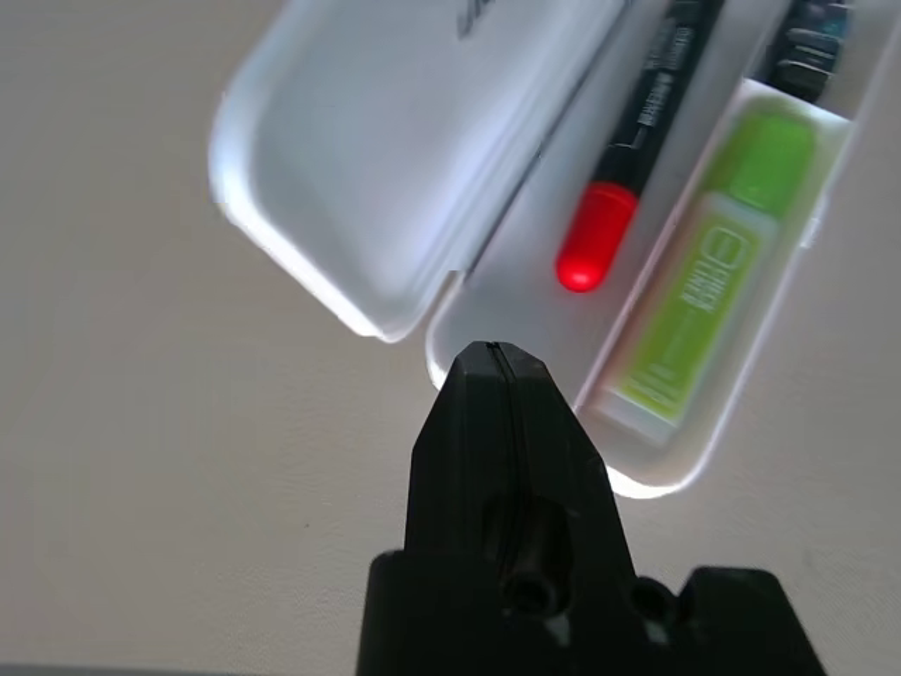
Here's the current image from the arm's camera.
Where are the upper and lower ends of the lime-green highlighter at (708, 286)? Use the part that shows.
(788, 113) and (638, 435)

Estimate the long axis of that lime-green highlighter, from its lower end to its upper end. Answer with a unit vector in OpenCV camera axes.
[0.48, -0.86, 0.18]

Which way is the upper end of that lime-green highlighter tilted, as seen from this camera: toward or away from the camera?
away

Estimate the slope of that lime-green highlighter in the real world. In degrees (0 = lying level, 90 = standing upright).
2°

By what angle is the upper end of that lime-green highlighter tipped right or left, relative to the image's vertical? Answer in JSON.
{"direction": "right", "degrees": 25}

